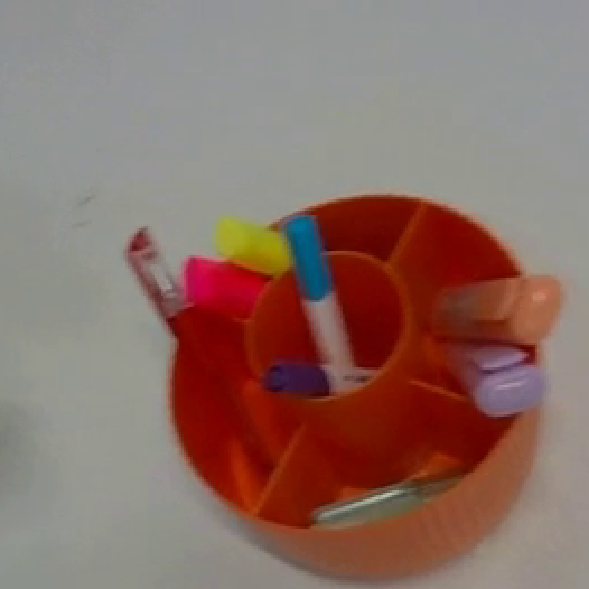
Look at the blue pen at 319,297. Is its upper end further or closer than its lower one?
closer

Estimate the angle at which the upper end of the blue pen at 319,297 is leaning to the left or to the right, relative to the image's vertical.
15° left

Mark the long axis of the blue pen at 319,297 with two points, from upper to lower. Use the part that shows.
297,215 and 340,375

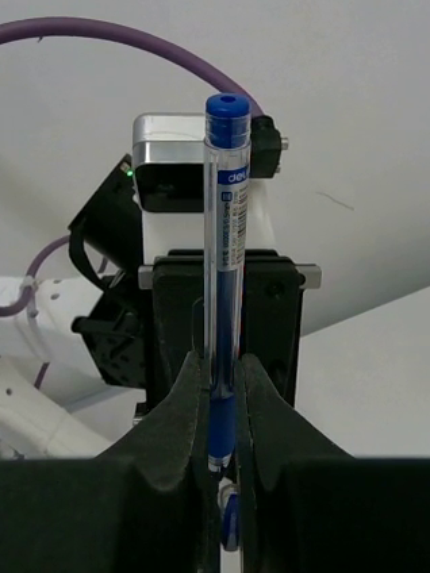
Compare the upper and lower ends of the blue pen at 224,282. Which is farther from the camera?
lower

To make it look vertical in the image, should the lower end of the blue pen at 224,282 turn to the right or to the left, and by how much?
turn it 1° right

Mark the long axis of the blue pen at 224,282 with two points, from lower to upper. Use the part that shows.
220,469 and 228,94

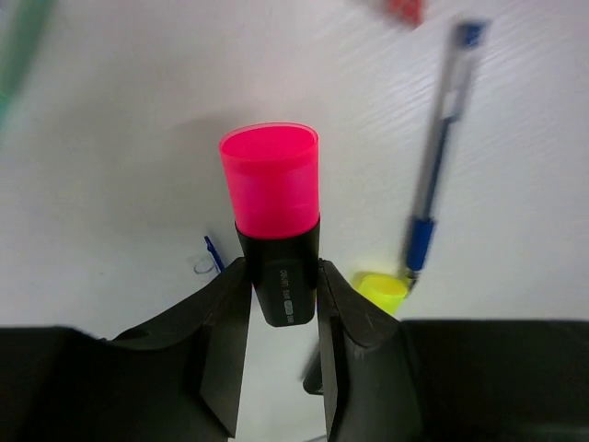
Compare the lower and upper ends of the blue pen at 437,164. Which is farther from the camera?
lower

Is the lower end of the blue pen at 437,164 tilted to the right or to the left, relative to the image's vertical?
left

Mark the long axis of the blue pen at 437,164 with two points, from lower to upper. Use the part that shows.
407,288 and 471,21

